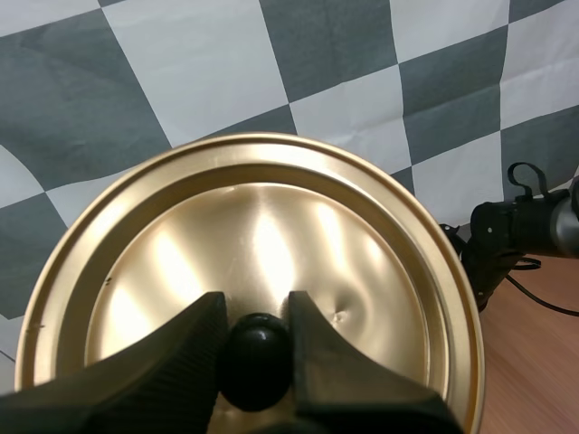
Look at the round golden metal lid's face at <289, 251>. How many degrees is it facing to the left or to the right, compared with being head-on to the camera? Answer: right by 1°
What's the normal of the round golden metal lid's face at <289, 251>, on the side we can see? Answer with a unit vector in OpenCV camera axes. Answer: (0.02, -0.14, -0.99)
